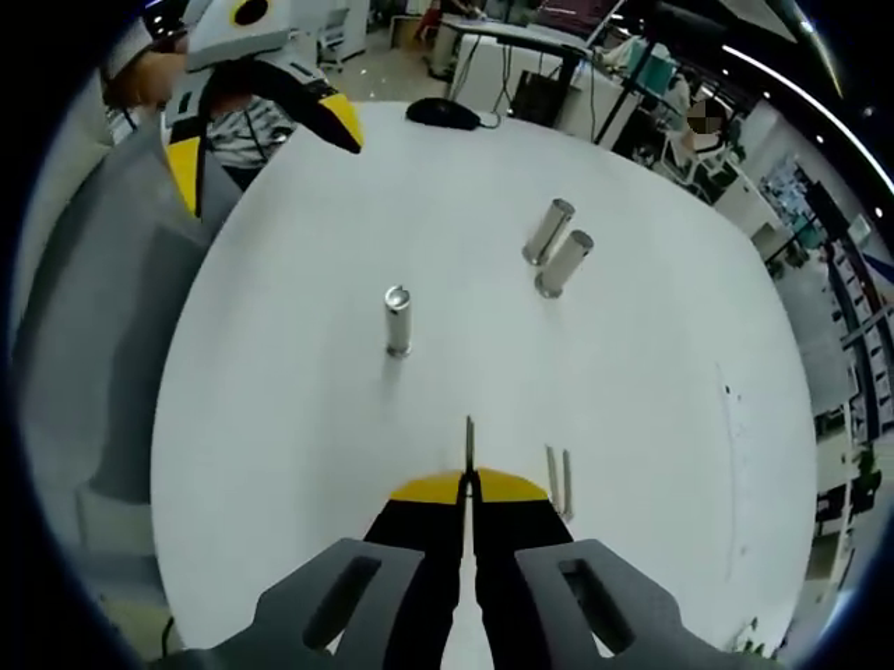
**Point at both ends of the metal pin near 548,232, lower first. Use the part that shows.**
529,262 and 566,202

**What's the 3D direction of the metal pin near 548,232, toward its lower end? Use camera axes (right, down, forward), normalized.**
x=-0.16, y=0.42, z=0.89

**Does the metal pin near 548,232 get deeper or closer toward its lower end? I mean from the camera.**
Deeper

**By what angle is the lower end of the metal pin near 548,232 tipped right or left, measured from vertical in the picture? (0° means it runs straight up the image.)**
32 deg left

